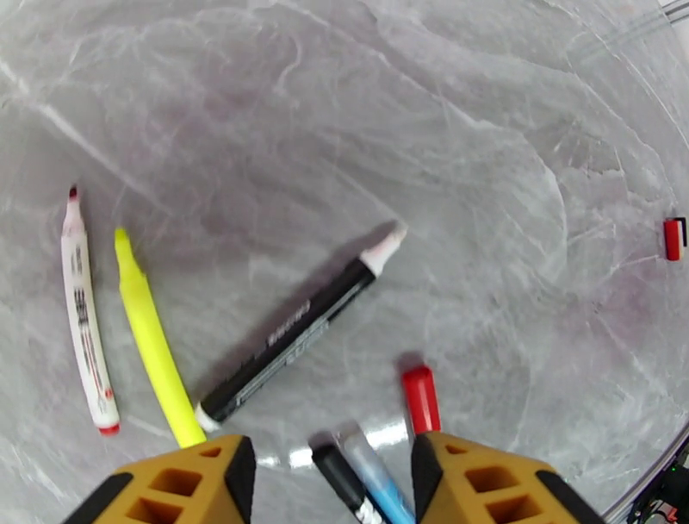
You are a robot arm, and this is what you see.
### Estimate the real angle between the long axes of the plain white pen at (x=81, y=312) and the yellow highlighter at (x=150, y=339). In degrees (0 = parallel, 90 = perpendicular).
10 deg.

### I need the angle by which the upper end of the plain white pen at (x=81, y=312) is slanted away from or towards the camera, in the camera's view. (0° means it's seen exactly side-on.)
4 deg towards.

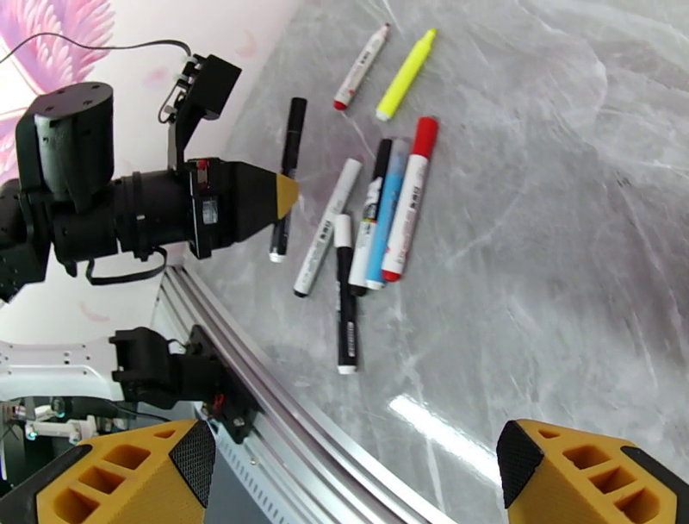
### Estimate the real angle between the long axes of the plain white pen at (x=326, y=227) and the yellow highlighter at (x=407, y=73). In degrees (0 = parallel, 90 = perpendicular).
5 deg.

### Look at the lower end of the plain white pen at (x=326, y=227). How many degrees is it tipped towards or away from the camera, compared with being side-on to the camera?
5 deg away.

